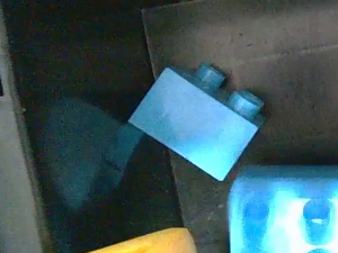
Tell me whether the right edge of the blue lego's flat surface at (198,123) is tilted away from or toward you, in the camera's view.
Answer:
Toward me.
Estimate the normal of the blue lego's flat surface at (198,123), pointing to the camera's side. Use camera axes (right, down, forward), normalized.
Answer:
x=-0.25, y=0.11, z=-0.96
